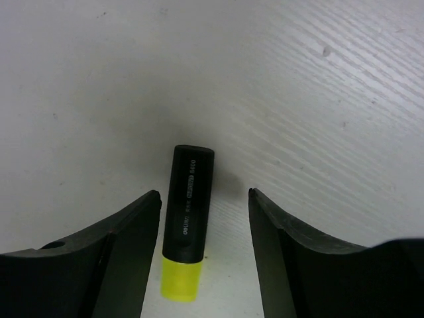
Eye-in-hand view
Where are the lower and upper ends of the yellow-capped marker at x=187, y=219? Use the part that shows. x=177, y=301 and x=196, y=146
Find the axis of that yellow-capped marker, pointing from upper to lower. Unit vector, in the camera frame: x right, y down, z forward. x=-0.13, y=0.96, z=0.23
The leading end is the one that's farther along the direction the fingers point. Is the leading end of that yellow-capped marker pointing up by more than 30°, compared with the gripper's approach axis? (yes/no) Yes
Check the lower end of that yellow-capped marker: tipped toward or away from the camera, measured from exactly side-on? Away
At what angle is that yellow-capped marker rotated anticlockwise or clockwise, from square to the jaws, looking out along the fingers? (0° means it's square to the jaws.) Clockwise by 11°
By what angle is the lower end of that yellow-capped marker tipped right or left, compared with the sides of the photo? Left by 7°
